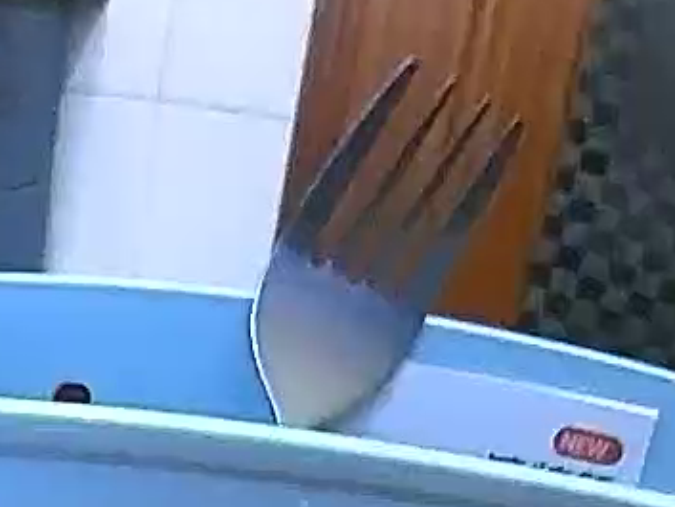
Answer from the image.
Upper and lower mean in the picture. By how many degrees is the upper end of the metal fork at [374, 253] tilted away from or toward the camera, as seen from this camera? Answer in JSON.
{"direction": "away", "degrees": 1}

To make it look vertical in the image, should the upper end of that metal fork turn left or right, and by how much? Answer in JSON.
{"turn": "left", "degrees": 32}

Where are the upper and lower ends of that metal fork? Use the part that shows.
[477, 92] and [274, 418]

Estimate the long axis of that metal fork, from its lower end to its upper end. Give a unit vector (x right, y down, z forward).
[0.50, -0.87, 0.00]

